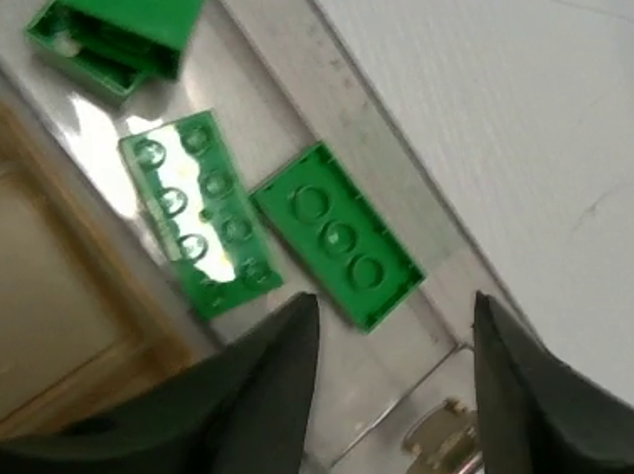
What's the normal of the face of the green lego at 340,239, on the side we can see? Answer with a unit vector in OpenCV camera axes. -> x=0.27, y=-0.01, z=-0.96
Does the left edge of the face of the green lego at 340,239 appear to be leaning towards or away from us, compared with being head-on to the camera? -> towards
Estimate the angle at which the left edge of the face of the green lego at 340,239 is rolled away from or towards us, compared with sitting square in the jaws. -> towards by 25°
